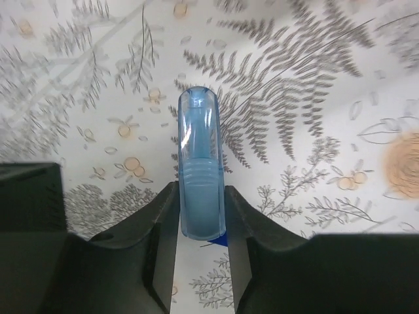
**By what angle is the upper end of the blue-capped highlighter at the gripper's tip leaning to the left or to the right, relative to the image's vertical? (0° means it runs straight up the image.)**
left by 2 degrees

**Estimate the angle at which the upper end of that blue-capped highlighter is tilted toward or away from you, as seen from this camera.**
toward by 11 degrees

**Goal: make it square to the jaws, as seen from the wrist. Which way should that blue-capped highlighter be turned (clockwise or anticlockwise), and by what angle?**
turn it clockwise by 3 degrees

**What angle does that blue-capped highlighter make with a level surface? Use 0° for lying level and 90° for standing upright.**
1 degree

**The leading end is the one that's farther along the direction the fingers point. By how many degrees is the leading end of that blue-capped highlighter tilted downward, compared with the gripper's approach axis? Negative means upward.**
-49

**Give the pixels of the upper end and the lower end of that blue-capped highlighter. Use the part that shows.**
x=198, y=86 and x=204, y=240

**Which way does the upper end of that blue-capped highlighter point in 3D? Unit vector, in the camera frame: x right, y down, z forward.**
(-0.03, -0.99, -0.15)

